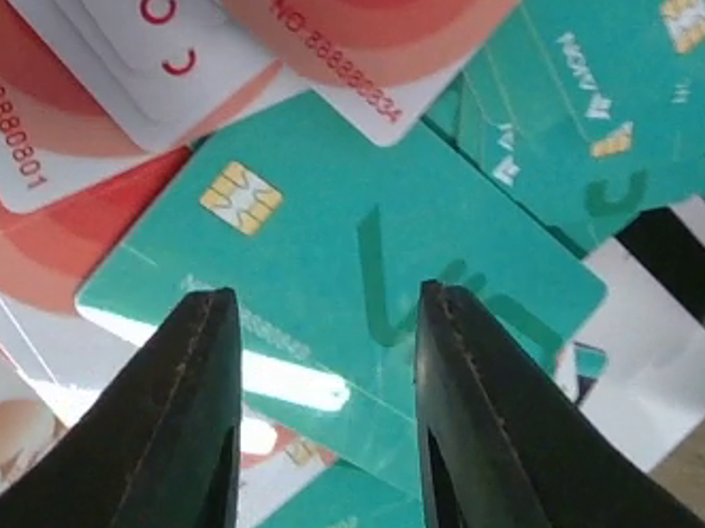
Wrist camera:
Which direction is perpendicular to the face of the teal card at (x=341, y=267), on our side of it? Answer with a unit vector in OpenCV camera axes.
(0.38, 0.52, -0.77)
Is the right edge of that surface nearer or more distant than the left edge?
More distant.
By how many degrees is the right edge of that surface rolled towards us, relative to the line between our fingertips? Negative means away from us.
-21
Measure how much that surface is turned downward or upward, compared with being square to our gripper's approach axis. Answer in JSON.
{"direction": "up", "degrees": 6}
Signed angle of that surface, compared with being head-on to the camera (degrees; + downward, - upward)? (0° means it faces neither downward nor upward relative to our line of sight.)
34
